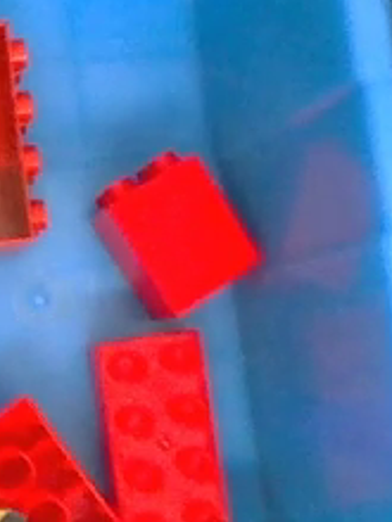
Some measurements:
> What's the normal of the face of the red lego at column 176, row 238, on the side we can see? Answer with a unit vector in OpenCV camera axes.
(0.24, -0.10, -0.96)
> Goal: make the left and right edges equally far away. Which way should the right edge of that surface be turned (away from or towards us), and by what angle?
turn it towards us by 13°
